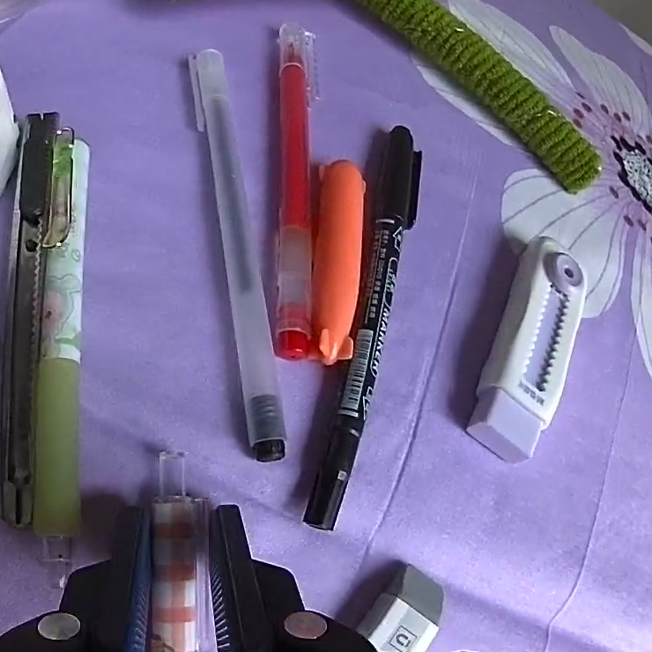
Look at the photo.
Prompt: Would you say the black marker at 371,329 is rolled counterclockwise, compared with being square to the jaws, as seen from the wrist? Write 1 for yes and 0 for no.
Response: 0

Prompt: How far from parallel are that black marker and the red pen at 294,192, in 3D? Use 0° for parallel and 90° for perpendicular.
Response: 13 deg

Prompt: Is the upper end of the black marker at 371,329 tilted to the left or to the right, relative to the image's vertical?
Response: Right

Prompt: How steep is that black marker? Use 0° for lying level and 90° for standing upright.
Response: 0 deg

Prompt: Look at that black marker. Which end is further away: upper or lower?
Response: Upper

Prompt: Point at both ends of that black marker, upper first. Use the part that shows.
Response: 408,127 and 317,529

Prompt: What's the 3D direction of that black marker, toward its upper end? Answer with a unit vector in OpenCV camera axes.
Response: x=0.24, y=-0.85, z=0.48

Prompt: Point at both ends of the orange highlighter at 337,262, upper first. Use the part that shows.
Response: 343,159 and 327,365

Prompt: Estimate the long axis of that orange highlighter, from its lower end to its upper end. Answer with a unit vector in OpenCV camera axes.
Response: x=0.11, y=-0.91, z=0.41

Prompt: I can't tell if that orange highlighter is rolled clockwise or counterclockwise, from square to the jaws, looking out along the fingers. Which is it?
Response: CW

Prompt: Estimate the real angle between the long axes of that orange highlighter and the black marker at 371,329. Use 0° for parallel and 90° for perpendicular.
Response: 9 deg

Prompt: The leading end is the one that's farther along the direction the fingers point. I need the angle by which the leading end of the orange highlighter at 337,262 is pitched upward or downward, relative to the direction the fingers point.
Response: 59 deg up

